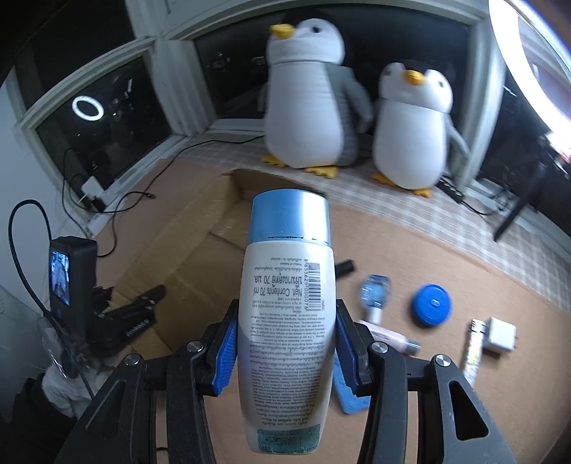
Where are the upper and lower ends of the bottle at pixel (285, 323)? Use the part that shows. (289, 189) and (281, 454)
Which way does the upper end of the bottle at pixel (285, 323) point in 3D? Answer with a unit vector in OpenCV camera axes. x=0.03, y=-0.93, z=0.37
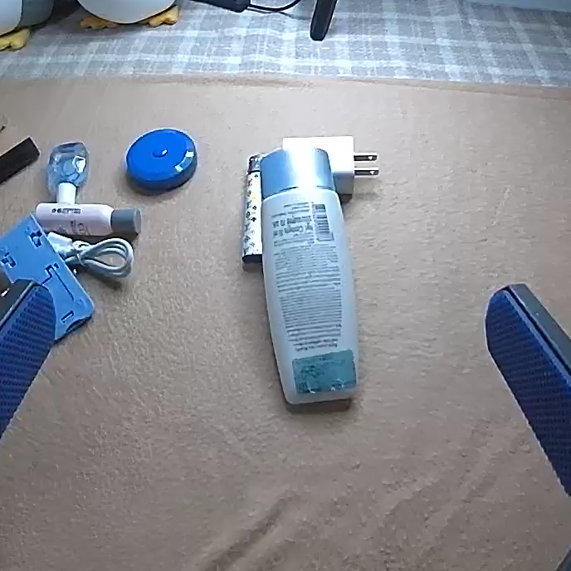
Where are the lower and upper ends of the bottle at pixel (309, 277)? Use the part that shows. (323, 406) and (294, 146)
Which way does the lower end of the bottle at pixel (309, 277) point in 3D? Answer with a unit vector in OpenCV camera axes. x=0.09, y=0.97, z=-0.25
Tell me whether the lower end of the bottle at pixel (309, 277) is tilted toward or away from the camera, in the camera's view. toward the camera
